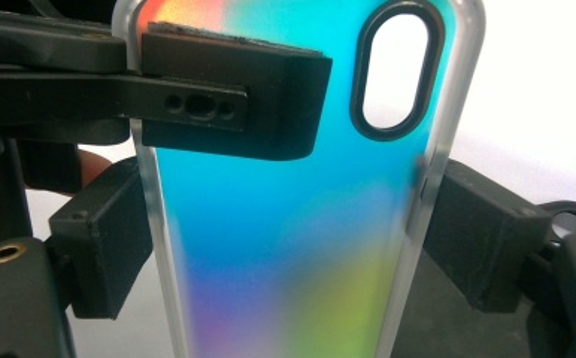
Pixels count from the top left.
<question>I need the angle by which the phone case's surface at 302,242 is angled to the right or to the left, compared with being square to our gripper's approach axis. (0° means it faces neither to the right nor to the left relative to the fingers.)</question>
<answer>0°</answer>
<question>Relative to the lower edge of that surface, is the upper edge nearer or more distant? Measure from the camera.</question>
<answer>Nearer</answer>
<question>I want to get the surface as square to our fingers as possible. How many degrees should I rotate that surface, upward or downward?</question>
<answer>Turn it 7° upward</answer>
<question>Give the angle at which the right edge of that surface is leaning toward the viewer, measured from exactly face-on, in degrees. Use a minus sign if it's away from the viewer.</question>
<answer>-8</answer>
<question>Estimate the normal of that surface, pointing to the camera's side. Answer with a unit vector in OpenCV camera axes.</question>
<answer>x=0.08, y=0.42, z=-0.90</answer>
